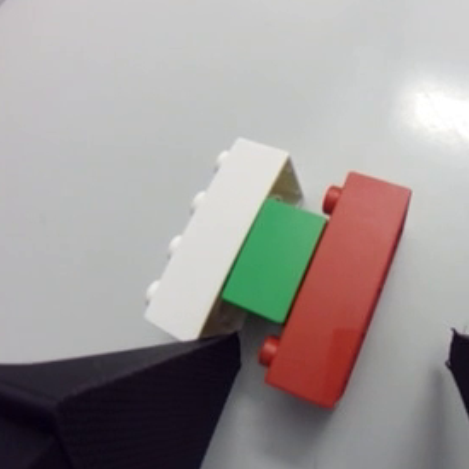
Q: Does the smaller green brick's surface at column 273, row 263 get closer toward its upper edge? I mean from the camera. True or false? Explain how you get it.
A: Normal (right, down, forward): x=-0.34, y=-0.33, z=-0.88
Result: false
